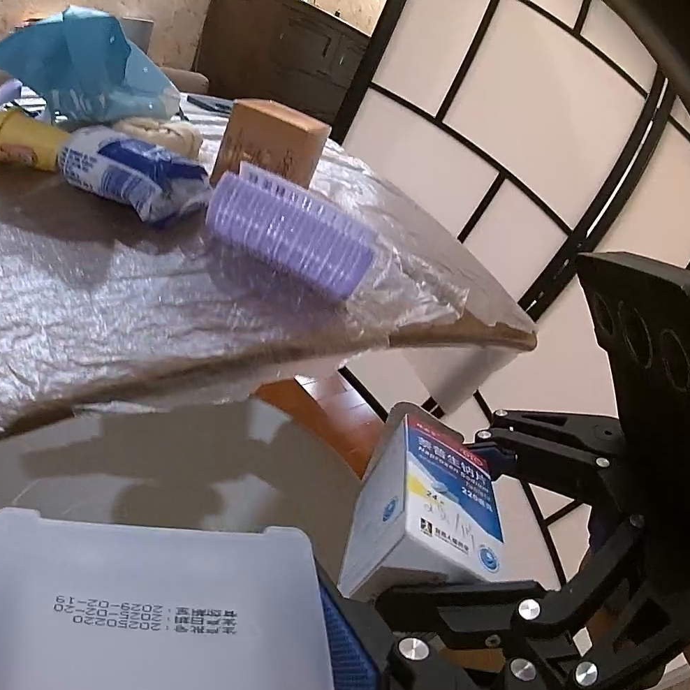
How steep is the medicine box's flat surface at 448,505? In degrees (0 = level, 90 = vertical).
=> 17 deg.
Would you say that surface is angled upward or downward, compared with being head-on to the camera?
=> Up.
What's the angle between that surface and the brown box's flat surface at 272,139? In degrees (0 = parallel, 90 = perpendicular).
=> 78 deg.
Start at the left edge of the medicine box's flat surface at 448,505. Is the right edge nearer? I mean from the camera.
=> No.
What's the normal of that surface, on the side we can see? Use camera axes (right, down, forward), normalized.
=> x=0.41, y=-0.86, z=-0.31
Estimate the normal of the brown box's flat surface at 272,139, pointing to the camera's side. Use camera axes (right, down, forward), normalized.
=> x=-0.19, y=0.47, z=-0.86
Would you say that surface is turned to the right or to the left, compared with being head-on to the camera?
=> Left.
